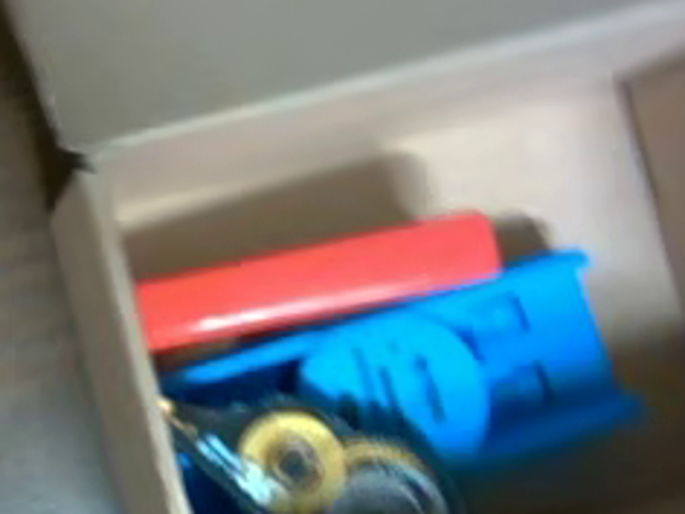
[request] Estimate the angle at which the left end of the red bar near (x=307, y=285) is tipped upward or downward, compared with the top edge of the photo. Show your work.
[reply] Ends: left (x=141, y=323); right (x=497, y=242)
Result: down by 13 deg
